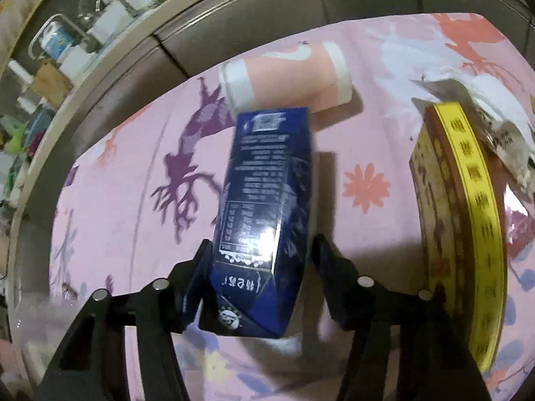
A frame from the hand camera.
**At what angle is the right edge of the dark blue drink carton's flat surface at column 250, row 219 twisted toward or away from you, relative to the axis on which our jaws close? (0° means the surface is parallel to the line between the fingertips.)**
Toward by 19°.

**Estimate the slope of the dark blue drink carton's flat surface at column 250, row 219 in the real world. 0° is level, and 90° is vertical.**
7°.

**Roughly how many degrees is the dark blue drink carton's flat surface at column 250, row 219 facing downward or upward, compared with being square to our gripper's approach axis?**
Up by 36°.

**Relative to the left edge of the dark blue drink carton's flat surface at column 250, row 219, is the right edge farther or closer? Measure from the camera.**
Closer.

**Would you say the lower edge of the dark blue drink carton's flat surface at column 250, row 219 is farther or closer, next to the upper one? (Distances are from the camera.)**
Closer.

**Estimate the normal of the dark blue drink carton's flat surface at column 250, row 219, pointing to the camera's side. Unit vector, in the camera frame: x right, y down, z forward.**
x=-0.29, y=-0.29, z=-0.91

